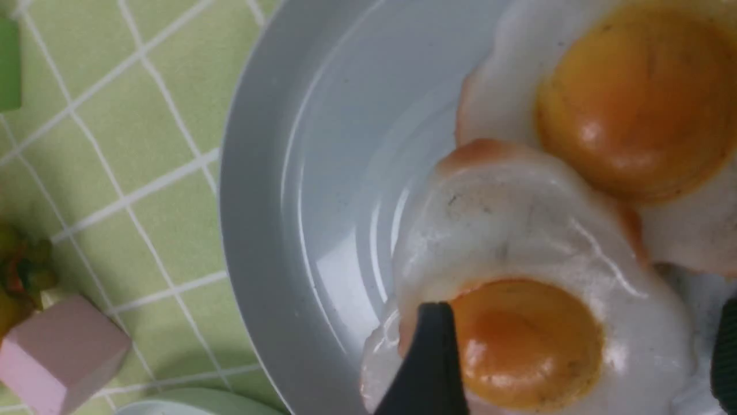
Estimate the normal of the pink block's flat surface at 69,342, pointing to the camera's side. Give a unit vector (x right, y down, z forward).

[0.51, -0.69, -0.51]

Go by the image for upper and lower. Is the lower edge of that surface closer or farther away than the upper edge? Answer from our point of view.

Closer.

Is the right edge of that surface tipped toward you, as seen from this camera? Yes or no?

No.

